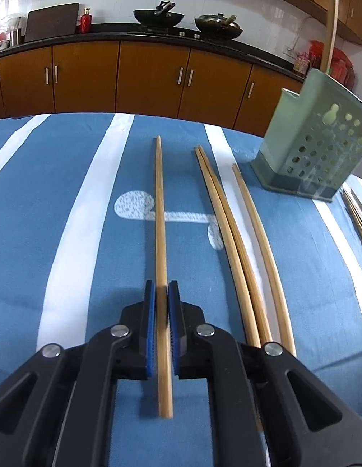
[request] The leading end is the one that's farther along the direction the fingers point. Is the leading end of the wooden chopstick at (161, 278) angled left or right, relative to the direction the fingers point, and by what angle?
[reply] 1 degree left
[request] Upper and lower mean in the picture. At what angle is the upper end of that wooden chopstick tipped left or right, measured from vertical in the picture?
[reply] 1 degree left
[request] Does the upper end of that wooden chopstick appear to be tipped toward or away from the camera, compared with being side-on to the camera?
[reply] Away
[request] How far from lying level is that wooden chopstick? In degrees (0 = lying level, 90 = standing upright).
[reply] 1 degree
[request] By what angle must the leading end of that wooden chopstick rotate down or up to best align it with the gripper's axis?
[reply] Turn it 36 degrees down
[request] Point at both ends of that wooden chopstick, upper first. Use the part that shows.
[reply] (158, 135) and (164, 418)
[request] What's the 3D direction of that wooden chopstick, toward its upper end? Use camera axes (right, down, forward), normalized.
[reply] [-0.08, -0.78, 0.63]
